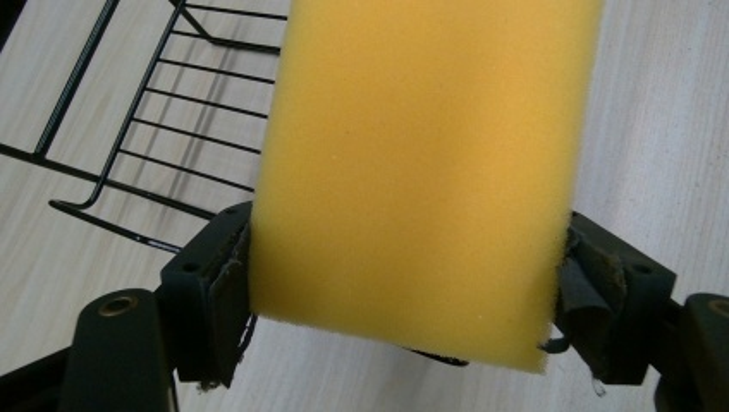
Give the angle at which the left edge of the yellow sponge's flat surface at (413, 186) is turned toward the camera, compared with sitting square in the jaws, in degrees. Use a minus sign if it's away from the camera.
-7
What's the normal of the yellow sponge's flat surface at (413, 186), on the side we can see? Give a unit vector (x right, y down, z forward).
x=-0.13, y=-0.01, z=-0.99
